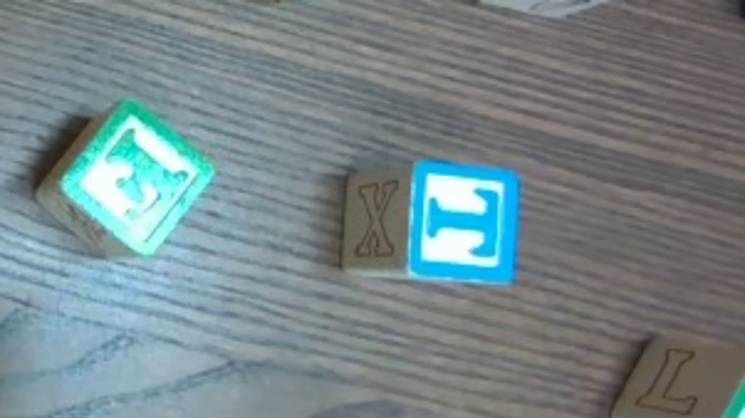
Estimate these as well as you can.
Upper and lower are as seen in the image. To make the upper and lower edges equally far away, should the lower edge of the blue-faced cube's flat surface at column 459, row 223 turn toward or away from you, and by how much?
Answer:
turn it 5° away from me
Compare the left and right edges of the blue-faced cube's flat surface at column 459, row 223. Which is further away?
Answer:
the right edge
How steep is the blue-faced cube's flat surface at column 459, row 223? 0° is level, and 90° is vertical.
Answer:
0°
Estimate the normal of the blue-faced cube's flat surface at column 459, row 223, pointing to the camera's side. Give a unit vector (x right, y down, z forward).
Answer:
[0.54, -0.08, -0.84]
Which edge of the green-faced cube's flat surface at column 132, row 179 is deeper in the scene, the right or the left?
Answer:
the right edge
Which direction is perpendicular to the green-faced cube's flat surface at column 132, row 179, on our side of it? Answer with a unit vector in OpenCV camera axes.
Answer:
[0.52, -0.07, -0.85]
